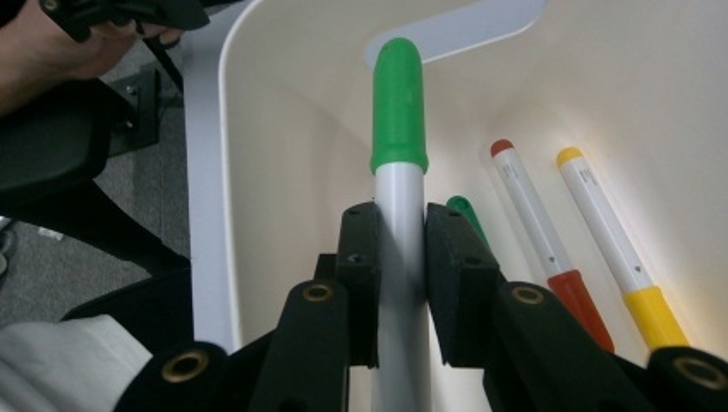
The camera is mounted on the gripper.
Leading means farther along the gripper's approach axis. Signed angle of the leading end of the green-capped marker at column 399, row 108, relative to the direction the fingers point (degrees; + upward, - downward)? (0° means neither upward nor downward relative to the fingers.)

52

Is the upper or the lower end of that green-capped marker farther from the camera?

upper

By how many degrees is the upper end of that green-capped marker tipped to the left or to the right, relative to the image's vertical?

0 deg

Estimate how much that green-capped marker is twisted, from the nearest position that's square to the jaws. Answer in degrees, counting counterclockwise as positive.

-2

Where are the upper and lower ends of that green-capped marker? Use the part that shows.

column 398, row 38 and column 399, row 172

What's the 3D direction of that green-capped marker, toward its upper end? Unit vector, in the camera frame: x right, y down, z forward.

[0.03, -0.94, 0.34]

